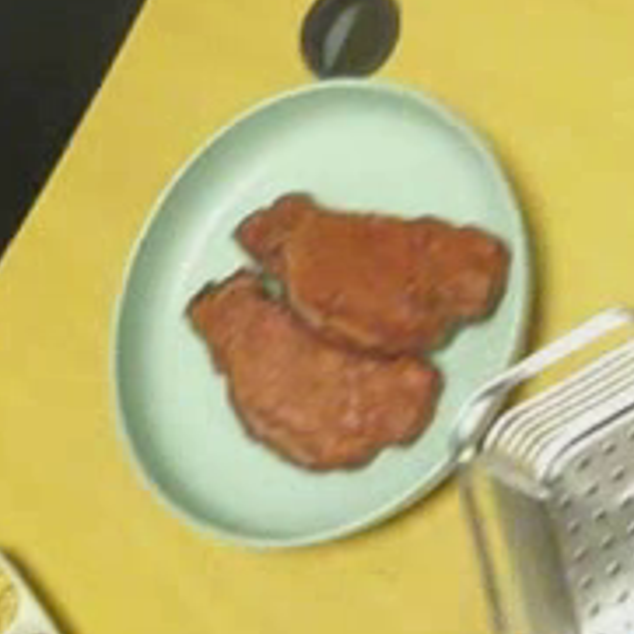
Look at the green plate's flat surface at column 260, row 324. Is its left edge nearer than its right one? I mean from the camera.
nope
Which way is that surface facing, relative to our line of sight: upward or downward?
up
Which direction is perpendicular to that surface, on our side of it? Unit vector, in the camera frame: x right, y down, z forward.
x=-0.54, y=-0.22, z=-0.81
